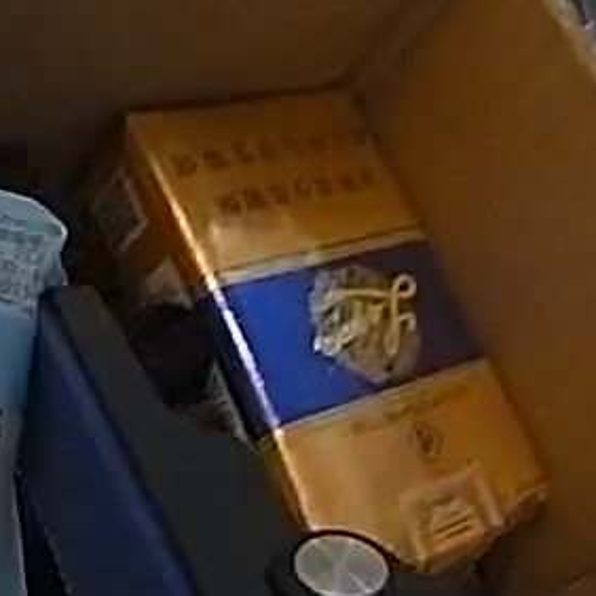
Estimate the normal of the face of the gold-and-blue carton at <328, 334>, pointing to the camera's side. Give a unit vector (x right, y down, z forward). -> (0.51, -0.50, -0.70)
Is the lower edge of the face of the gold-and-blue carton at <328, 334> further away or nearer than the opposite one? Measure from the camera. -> nearer
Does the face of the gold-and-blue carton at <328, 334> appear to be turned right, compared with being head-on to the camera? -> yes
